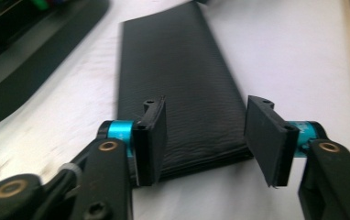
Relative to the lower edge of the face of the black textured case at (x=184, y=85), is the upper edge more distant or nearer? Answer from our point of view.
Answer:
More distant.
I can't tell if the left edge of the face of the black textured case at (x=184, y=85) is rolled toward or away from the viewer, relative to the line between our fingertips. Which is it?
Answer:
Away from the viewer.
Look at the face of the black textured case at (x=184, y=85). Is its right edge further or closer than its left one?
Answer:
Closer.
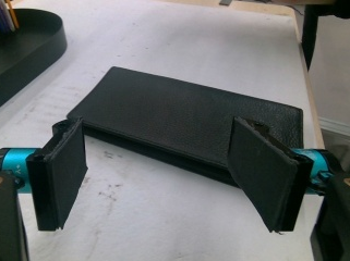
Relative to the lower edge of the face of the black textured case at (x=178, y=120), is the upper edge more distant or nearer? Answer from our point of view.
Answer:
More distant.
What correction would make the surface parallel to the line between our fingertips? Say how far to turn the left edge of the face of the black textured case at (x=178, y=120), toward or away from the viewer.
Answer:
0°.
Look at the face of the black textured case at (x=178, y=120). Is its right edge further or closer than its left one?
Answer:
Further.
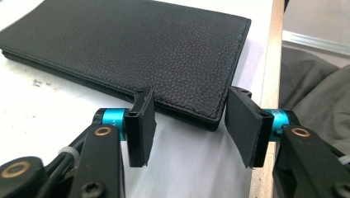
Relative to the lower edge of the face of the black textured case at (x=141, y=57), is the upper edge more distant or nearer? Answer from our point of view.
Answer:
More distant.
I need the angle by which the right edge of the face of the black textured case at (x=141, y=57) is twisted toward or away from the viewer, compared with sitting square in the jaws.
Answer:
2° toward the viewer.
